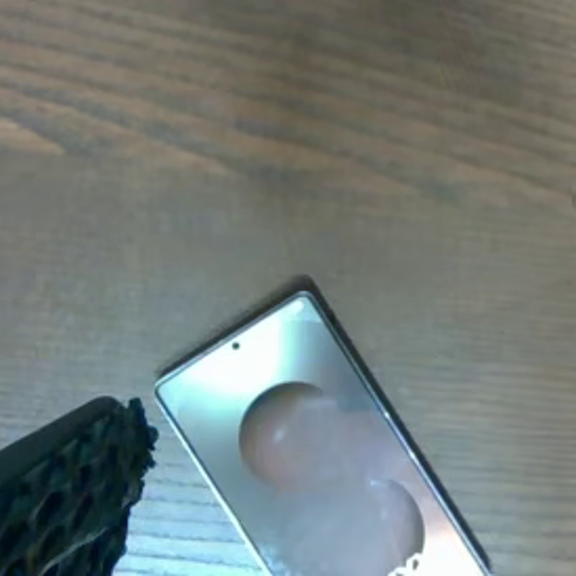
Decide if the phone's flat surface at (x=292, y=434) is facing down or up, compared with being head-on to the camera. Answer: Down
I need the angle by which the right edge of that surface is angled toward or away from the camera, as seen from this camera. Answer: 3 degrees away from the camera
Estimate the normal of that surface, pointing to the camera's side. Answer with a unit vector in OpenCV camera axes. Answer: (0.04, 0.09, -1.00)
